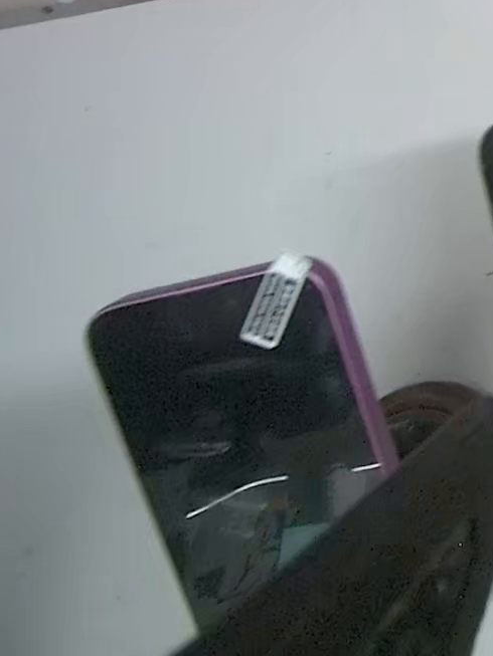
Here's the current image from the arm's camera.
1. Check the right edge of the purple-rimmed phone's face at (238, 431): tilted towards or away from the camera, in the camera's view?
towards
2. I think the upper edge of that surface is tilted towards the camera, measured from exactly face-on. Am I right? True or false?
true
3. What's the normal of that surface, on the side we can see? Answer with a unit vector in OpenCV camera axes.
(-0.51, 0.43, -0.75)
